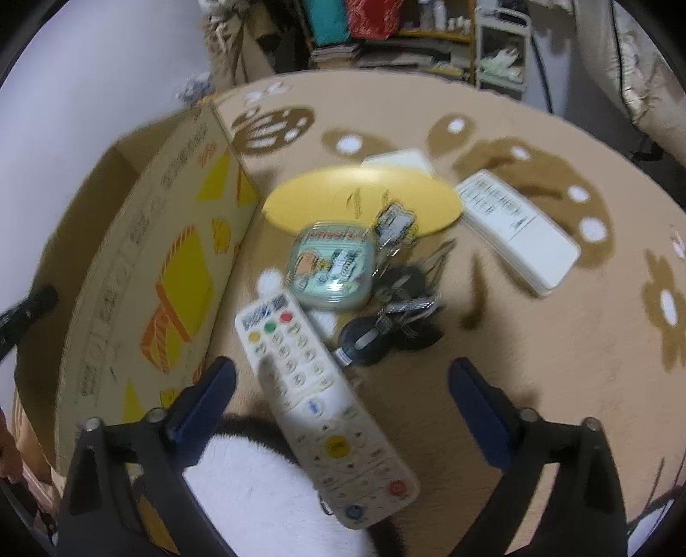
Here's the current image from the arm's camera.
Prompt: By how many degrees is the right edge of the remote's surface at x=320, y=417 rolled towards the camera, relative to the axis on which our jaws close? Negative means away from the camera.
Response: 12

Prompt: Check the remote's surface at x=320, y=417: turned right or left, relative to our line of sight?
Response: Left.

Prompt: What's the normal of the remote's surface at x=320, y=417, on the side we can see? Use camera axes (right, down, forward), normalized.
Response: (-0.20, -0.56, -0.80)

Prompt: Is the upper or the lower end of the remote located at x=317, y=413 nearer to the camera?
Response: The lower end.

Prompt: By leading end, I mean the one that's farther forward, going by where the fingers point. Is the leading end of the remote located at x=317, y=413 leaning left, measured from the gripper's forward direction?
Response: Yes.

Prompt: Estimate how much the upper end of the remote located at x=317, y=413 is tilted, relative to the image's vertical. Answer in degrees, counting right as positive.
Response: -30

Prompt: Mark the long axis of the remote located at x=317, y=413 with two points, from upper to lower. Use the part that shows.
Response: x=260, y=299 and x=385, y=518

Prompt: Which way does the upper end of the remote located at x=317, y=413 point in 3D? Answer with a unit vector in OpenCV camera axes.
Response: (-0.50, -0.65, 0.58)

